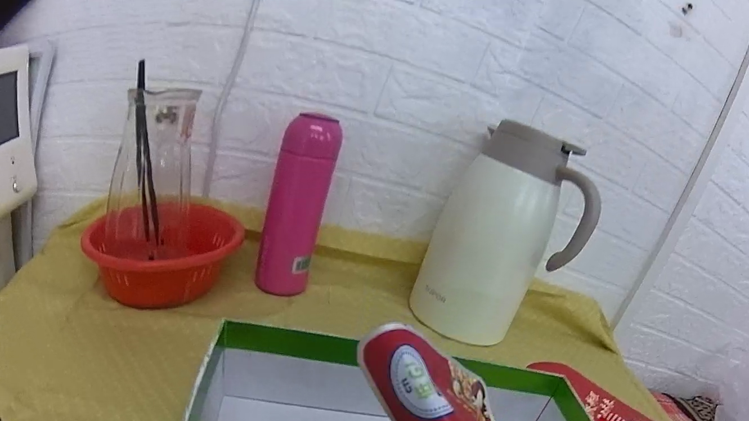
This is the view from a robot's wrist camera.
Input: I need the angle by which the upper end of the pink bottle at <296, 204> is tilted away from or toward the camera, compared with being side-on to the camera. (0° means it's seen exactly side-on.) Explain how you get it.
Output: Ends: upper <320, 114>; lower <278, 296>
Axis, lower to upper (right, down, forward): (0.26, -0.94, -0.20)
Result: 14° toward
